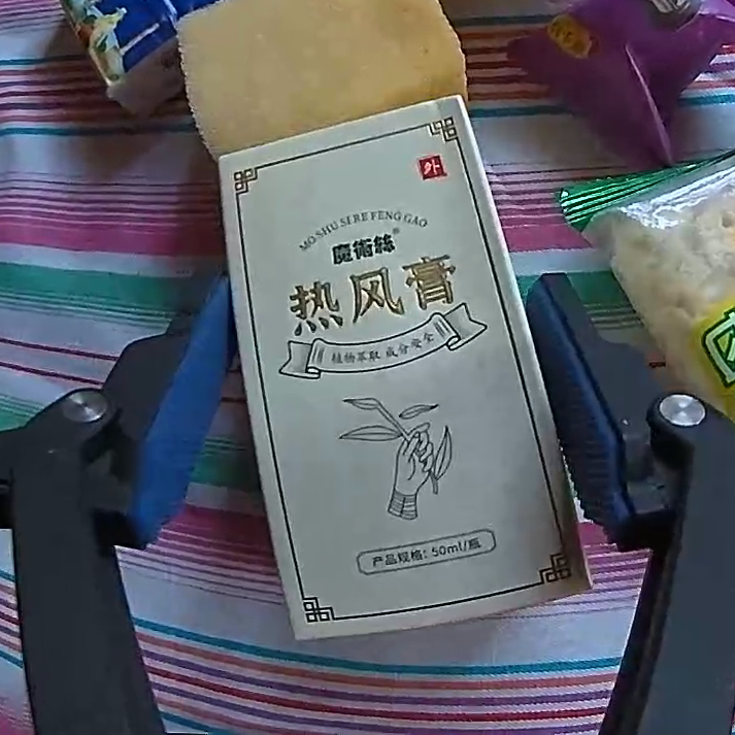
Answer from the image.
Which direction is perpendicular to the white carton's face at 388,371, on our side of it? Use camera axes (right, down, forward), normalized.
[-0.23, -0.06, -0.97]

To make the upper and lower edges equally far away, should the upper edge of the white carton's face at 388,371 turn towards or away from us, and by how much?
turn it towards us by 3°

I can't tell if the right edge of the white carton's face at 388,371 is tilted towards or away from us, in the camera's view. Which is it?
towards us

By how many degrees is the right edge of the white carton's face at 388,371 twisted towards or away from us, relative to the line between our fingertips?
towards us by 13°

